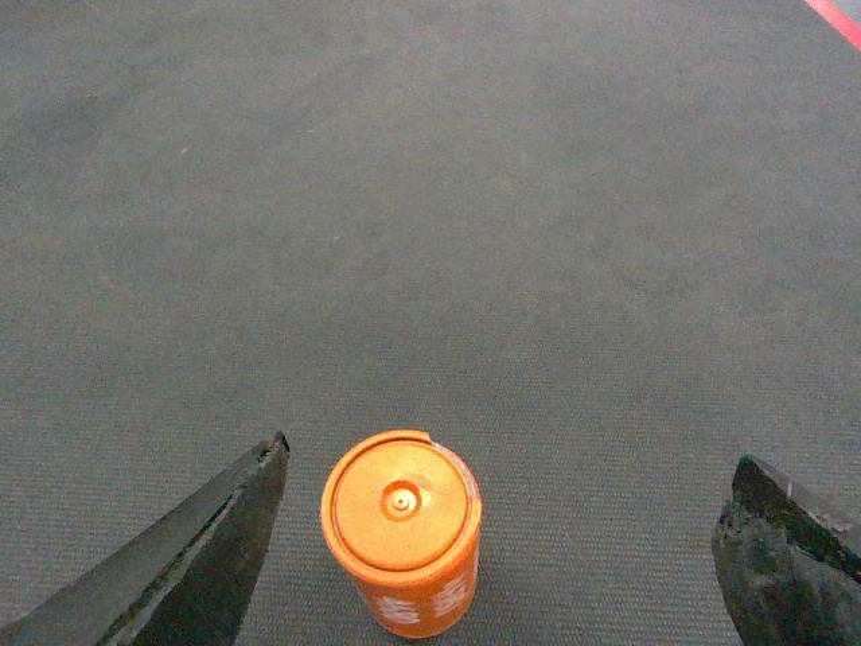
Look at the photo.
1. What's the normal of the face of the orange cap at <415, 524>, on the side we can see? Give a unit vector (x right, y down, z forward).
(-0.02, -0.66, -0.75)
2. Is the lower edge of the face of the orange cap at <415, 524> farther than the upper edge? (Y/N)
N
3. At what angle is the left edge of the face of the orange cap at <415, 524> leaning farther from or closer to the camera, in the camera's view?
Farther by 3°.
